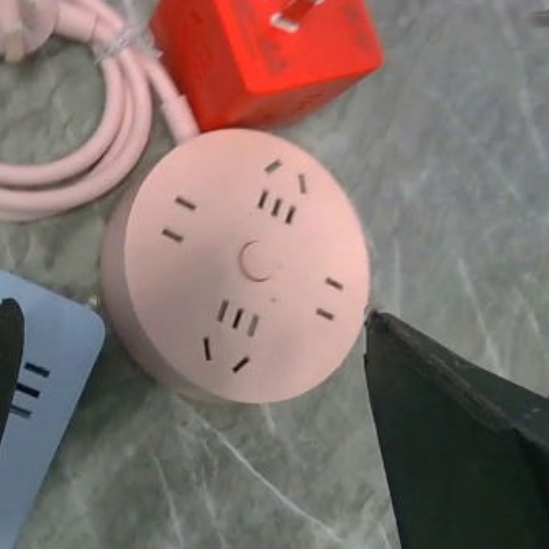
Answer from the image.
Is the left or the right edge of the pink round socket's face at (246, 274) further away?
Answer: right
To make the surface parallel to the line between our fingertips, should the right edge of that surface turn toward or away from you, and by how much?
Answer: turn it toward me by 26 deg
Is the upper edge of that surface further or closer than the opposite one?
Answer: further
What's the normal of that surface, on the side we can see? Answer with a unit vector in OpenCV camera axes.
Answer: [0.51, -0.15, -0.85]
